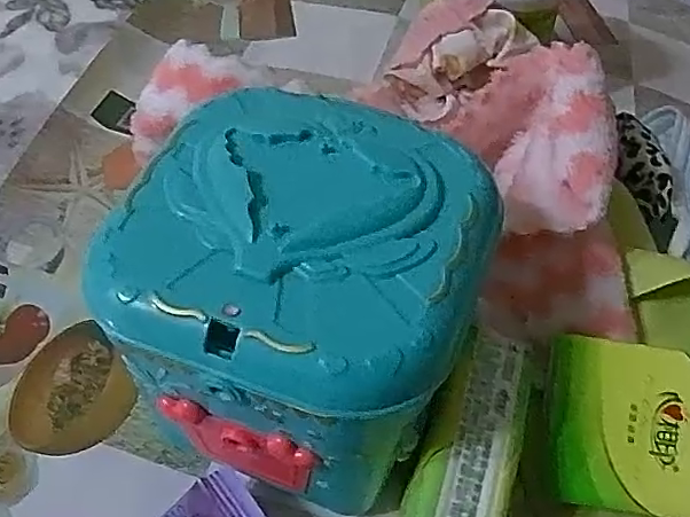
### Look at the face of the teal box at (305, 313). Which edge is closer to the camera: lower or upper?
the lower edge

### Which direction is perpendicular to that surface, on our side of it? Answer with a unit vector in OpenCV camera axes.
x=0.02, y=-0.57, z=-0.82

